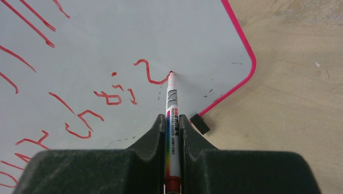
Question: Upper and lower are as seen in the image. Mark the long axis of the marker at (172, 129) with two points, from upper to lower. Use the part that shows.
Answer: (171, 71) and (172, 193)

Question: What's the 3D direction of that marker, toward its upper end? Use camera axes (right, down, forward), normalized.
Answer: (-0.01, -0.54, 0.84)

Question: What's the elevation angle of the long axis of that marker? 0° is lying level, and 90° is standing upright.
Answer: 26°.

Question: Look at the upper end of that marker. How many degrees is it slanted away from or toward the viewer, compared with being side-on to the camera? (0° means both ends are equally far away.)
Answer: 53° away from the viewer.

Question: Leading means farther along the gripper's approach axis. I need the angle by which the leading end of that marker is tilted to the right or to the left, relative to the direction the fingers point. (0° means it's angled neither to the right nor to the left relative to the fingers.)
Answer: 1° to the left.

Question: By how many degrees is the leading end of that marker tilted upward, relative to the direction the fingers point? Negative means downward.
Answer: -13

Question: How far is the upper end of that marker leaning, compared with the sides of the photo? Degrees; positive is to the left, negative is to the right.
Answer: 1

